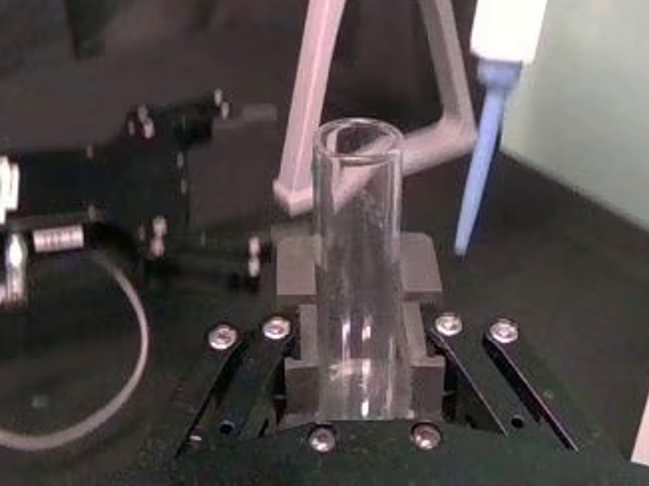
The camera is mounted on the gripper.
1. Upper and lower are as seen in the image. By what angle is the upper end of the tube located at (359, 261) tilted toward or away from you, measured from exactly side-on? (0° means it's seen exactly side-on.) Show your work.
Ends: upper (354, 118); lower (364, 419)
Axis, lower to upper (right, down, forward): [-0.03, -0.92, -0.38]
Result: 24 degrees toward me
